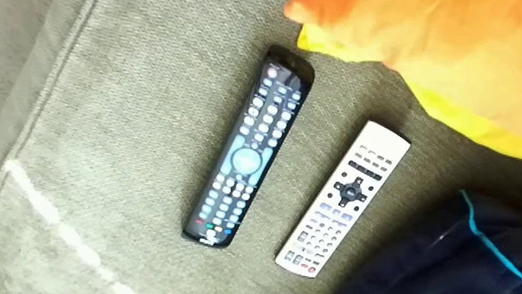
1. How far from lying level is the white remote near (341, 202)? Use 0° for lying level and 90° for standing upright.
4°
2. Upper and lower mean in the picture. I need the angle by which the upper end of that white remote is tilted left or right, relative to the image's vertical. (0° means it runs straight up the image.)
34° right
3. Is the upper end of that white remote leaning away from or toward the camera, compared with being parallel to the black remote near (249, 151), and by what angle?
1° toward the camera
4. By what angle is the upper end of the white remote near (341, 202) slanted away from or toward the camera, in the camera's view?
25° toward the camera
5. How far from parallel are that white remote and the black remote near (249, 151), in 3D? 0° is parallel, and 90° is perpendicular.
3°
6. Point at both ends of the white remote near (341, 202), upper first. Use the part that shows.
(390, 129) and (293, 274)
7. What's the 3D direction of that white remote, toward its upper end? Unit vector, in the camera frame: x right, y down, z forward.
[0.45, -0.79, -0.41]
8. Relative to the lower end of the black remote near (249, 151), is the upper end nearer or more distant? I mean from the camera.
nearer
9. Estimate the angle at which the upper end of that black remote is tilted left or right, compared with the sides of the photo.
26° right
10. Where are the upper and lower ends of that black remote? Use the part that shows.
(297, 55) and (203, 245)
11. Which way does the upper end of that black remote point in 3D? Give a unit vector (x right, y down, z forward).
[0.42, -0.82, -0.39]
